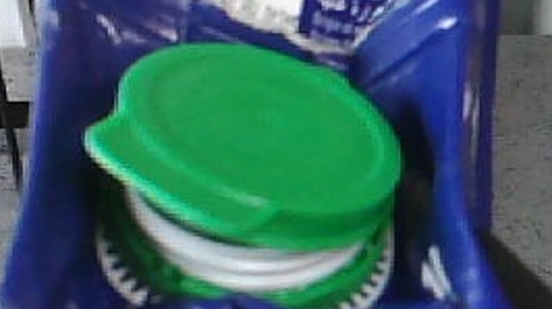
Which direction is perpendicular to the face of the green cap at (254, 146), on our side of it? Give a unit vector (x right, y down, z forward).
x=0.21, y=-0.78, z=-0.59

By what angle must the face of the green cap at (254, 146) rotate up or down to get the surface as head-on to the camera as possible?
Turn it 53 deg down

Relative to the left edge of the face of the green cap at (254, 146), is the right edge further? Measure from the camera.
Yep

